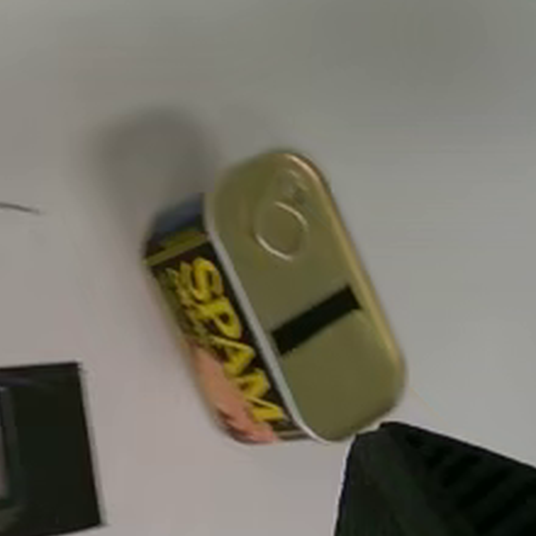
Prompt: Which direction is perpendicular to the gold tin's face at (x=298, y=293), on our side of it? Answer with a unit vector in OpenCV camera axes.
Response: [0.49, -0.19, -0.85]

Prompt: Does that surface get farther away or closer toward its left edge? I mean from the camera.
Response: Closer.

